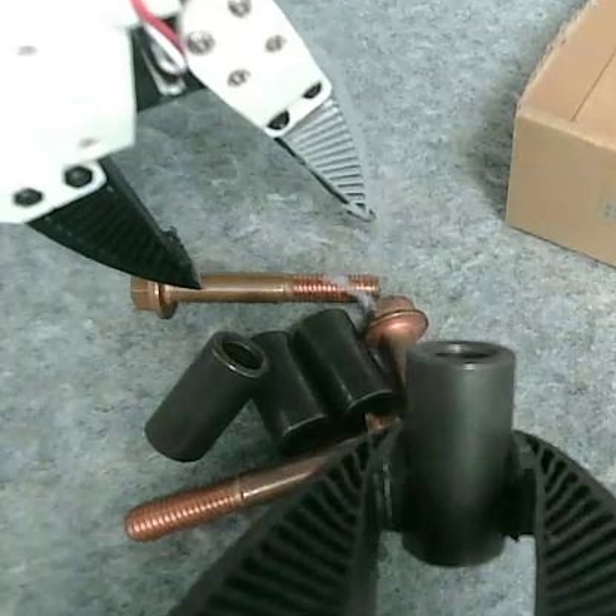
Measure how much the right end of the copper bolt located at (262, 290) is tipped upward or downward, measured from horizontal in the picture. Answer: Up by 2°
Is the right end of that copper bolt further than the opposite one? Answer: Nope
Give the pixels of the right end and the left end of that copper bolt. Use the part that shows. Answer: (379, 286) and (131, 295)
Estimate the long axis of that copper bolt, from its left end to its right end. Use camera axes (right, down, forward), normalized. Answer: [1.00, -0.05, -0.09]
